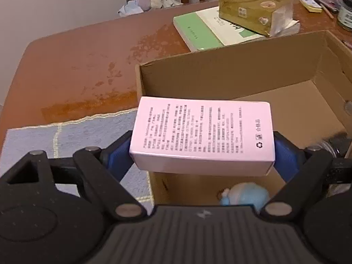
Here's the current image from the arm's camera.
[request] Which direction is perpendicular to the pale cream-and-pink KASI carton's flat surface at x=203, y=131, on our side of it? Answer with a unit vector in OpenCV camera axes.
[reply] (-0.06, -0.49, -0.87)
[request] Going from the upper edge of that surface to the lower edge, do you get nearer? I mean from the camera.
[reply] yes
